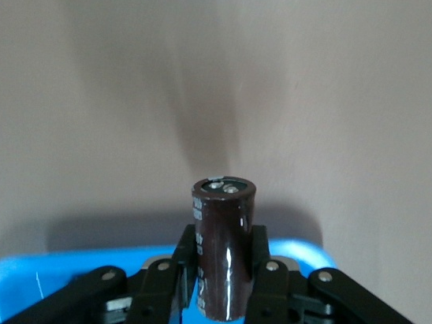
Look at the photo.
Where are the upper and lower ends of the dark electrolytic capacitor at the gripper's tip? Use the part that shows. (223, 176) and (223, 321)
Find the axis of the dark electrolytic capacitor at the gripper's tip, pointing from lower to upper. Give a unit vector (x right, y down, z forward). (0.00, -0.98, -0.21)
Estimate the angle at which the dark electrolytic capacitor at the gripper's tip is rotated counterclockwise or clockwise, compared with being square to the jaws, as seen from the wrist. 2 degrees clockwise
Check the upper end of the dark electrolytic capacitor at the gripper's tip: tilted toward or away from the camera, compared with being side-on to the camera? toward
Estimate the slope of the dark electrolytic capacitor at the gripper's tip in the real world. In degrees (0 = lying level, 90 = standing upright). 5 degrees
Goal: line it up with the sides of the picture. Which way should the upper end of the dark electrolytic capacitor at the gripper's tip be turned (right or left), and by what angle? 0 degrees
